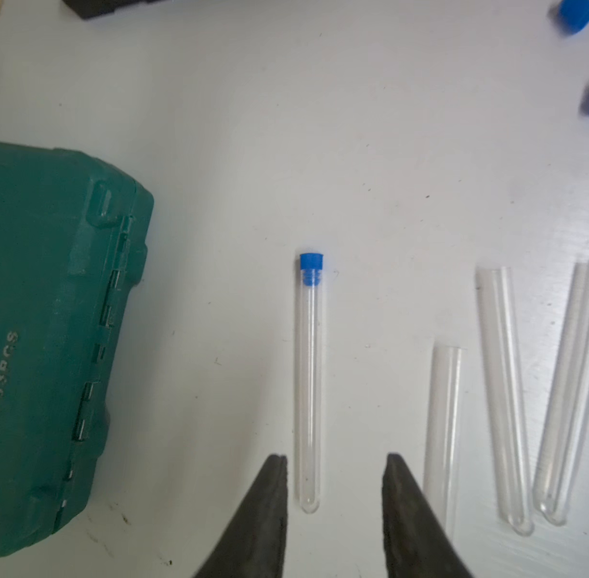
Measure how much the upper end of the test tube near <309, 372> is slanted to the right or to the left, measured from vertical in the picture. right by 1°
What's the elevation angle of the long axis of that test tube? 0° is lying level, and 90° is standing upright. 1°
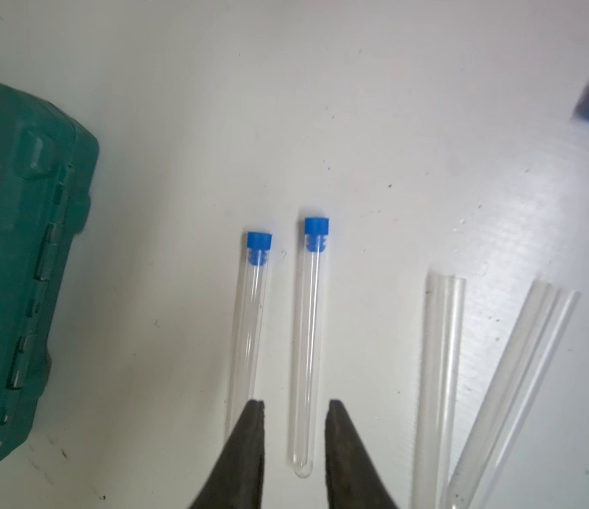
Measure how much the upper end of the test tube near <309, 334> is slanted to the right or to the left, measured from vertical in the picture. right by 3°
